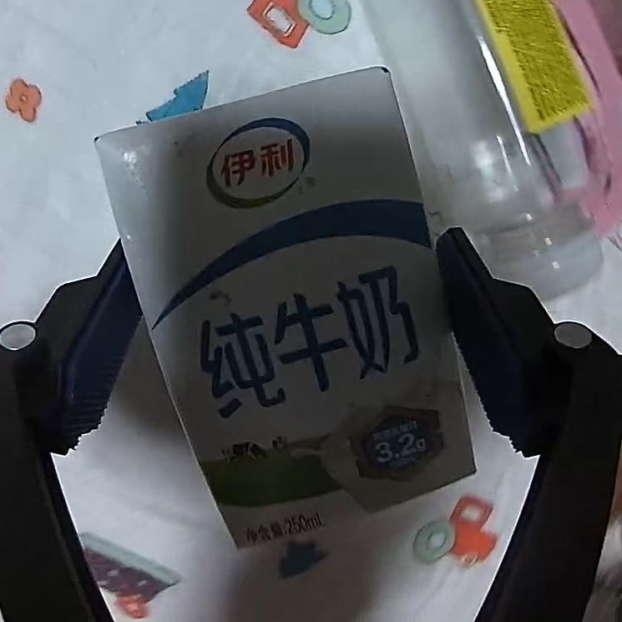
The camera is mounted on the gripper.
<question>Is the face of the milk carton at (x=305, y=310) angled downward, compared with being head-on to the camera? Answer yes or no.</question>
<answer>Yes.</answer>
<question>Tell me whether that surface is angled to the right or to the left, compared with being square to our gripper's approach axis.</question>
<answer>To the right.</answer>
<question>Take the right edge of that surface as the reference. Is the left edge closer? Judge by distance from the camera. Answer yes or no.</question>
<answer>Yes.</answer>
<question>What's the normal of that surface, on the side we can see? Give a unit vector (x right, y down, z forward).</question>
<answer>x=0.18, y=0.24, z=-0.95</answer>
